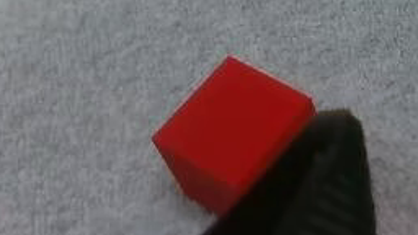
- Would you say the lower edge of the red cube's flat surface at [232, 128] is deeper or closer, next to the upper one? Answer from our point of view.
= Closer
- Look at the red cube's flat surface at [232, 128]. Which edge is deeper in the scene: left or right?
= Left
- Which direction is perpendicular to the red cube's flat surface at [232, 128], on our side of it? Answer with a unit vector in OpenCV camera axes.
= x=-0.33, y=-0.55, z=-0.77
